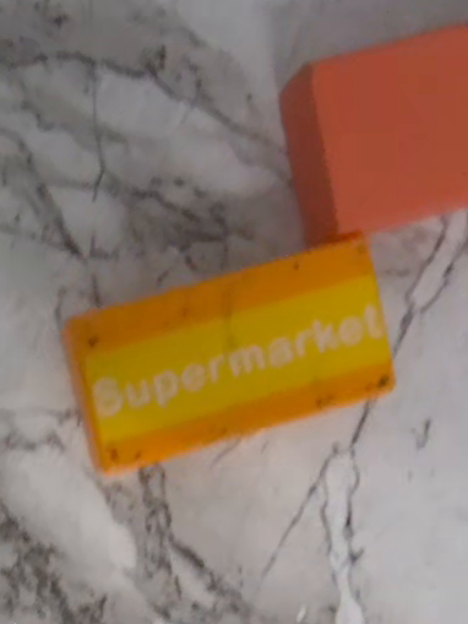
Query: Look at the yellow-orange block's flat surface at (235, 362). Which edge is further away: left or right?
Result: right
